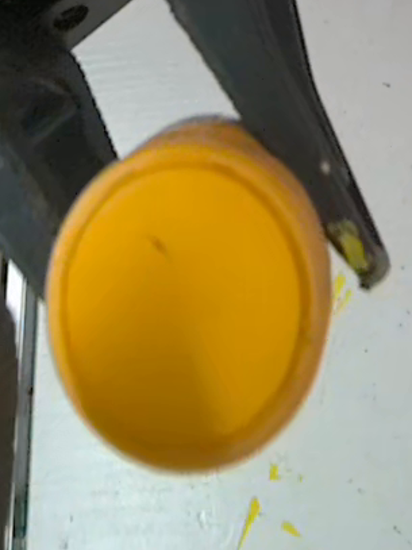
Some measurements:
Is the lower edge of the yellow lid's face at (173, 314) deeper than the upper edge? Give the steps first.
Normal (right, down, forward): [-0.13, 0.21, -0.97]
Result: yes
